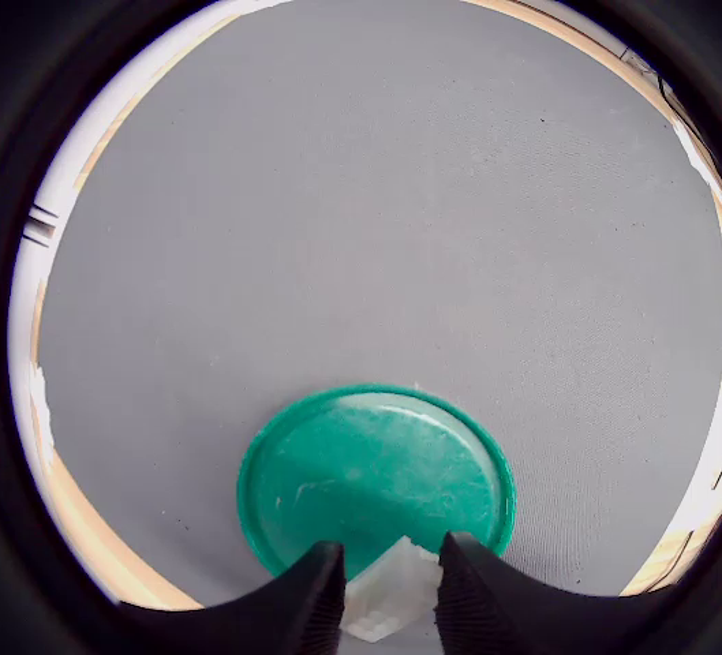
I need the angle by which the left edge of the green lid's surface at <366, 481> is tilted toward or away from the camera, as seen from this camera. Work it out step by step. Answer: Normal (right, down, forward): [-0.07, -0.10, -0.99]
Result: 4 degrees away
